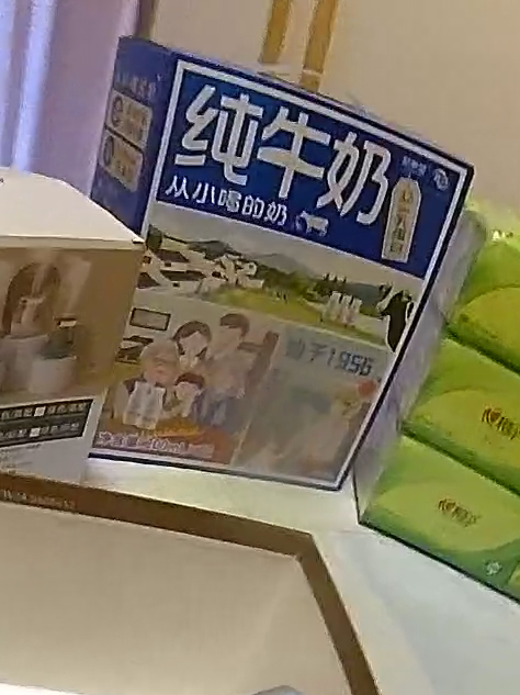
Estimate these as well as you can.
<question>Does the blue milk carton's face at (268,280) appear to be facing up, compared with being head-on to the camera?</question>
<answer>No</answer>
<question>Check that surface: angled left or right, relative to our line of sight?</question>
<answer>Right</answer>
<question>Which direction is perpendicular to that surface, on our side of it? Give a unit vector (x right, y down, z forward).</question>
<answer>[0.38, 0.45, -0.80]</answer>
